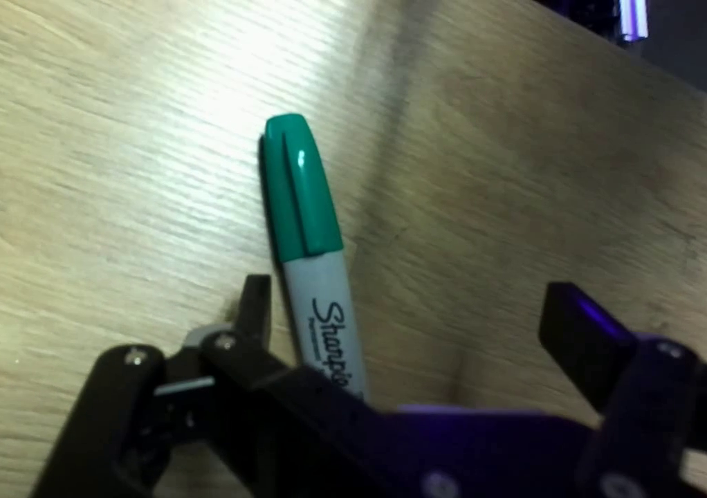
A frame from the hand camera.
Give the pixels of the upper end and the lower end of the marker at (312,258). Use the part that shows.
(277,116) and (348,402)
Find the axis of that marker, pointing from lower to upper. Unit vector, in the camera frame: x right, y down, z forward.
[-0.24, -0.97, 0.02]
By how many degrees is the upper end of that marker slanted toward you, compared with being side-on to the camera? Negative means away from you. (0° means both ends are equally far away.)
-2
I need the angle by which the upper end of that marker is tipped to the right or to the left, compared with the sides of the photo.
14 degrees to the left.
